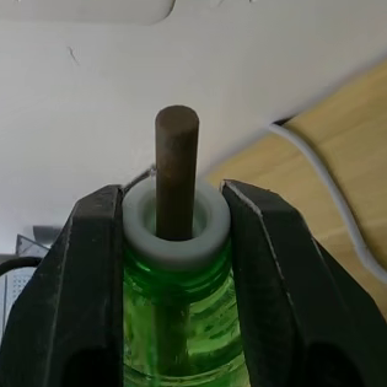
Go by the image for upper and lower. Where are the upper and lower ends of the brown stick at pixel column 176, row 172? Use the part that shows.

column 177, row 106 and column 175, row 240

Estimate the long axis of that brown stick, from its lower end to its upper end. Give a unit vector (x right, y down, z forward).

[0.04, -0.78, -0.62]

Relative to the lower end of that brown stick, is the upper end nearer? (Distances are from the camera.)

yes

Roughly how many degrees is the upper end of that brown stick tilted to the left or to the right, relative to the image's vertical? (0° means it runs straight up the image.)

to the right by 1 degree

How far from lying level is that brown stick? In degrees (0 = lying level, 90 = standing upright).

15 degrees

